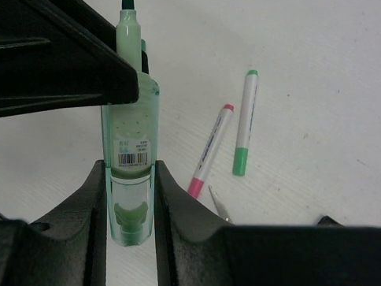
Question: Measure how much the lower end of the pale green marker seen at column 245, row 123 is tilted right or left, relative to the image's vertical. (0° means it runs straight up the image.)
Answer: left by 8 deg

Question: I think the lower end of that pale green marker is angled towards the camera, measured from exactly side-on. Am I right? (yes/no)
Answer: yes

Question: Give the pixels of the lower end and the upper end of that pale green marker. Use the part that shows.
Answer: column 238, row 175 and column 253, row 69

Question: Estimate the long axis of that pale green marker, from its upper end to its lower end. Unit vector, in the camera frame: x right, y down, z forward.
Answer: (-0.17, 0.97, -0.17)

